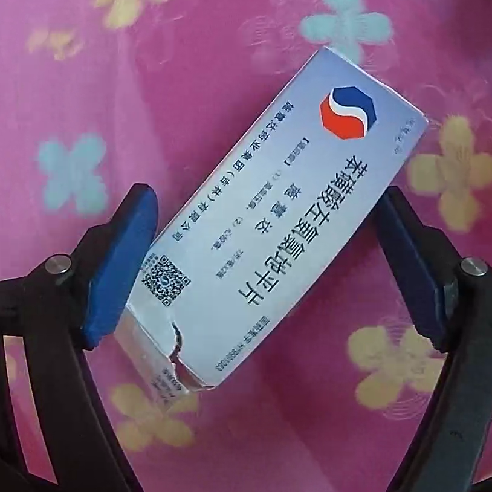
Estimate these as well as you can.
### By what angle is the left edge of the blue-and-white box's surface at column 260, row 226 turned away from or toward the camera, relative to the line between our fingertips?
3° away from the camera.

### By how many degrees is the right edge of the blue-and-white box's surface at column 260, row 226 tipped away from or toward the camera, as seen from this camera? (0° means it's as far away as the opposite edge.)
3° toward the camera.

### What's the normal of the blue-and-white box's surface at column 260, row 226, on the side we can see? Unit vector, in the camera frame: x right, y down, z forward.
(-0.09, 0.00, -1.00)

